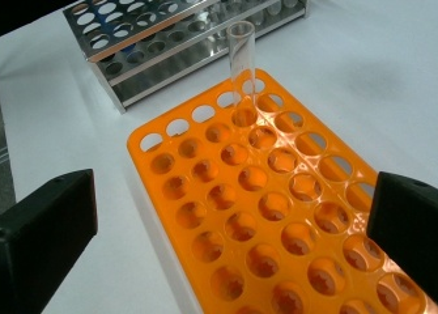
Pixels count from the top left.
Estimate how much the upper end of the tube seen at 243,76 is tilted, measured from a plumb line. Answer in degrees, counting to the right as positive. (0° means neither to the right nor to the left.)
2
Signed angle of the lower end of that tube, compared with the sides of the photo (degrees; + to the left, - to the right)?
-3
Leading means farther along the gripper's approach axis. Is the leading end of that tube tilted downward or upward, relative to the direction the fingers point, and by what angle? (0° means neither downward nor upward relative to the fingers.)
down by 48°
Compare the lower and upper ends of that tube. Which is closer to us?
upper
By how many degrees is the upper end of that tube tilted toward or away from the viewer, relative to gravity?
toward by 2°
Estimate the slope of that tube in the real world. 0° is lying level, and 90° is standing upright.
88°
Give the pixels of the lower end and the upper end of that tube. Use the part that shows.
246,126 and 240,21
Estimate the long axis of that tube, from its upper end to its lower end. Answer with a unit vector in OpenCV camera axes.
[0.11, 0.50, 0.86]
